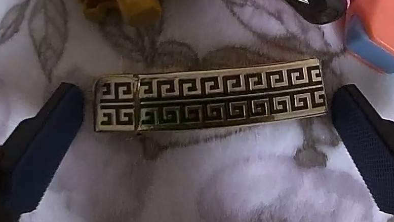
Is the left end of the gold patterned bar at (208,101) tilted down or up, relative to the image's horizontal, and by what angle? Down by 5 degrees
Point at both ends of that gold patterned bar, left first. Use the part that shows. (91,106) and (324,85)
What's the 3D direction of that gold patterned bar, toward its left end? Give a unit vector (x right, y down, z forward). (-1.00, 0.09, 0.03)
